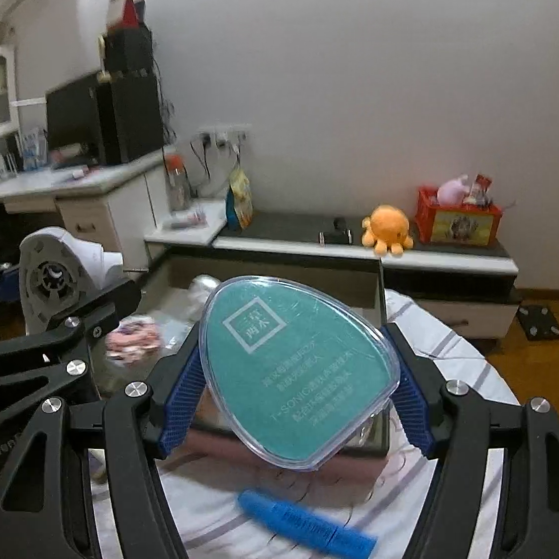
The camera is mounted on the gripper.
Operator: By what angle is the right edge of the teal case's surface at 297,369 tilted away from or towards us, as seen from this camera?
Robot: towards by 5 degrees
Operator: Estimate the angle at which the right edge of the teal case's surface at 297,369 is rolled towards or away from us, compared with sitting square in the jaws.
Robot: towards by 6 degrees
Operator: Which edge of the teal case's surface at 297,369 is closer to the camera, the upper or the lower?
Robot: lower
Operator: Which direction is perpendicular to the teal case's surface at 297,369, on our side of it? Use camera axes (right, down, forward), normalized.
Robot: x=-0.13, y=-0.62, z=-0.78
